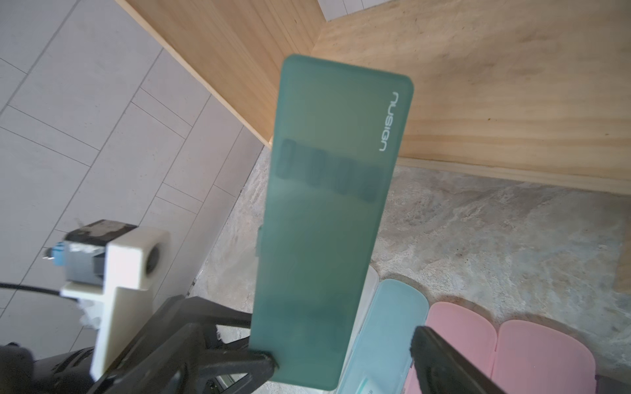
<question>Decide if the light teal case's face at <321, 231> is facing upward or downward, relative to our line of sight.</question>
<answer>Downward.</answer>
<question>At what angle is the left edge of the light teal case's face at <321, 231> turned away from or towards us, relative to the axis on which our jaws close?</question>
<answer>4° away from us.</answer>
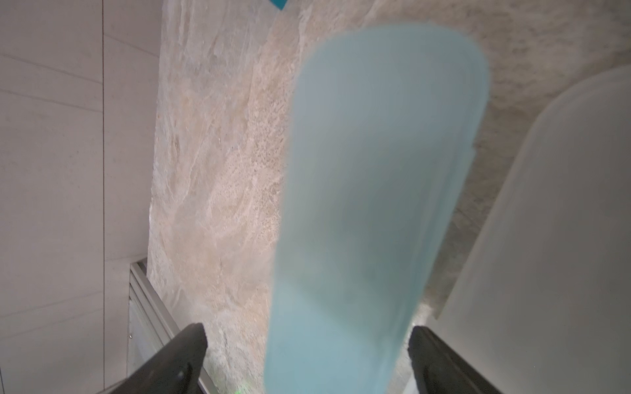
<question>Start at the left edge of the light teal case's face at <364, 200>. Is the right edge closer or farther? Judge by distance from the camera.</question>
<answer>Closer.</answer>
